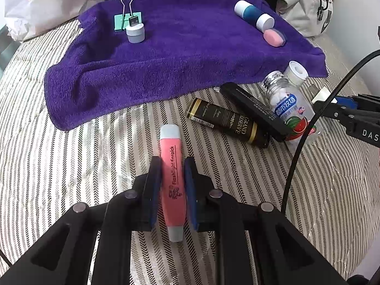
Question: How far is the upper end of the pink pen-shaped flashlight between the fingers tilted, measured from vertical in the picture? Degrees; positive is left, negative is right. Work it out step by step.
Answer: Ends: upper [170, 124]; lower [176, 241]
Result: 3

